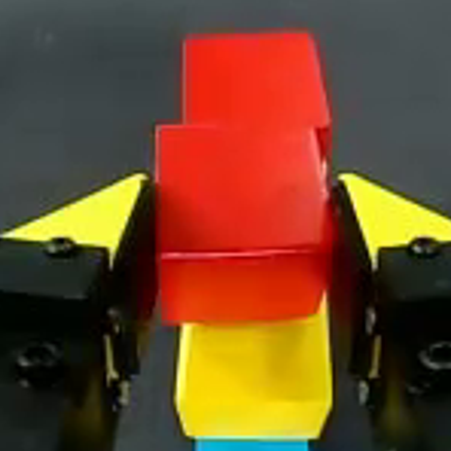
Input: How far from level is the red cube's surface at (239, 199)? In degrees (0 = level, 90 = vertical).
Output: 5°.
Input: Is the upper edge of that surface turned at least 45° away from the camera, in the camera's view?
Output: No.
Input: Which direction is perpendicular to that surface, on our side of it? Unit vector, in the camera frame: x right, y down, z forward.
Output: (-0.10, -0.53, -0.84)
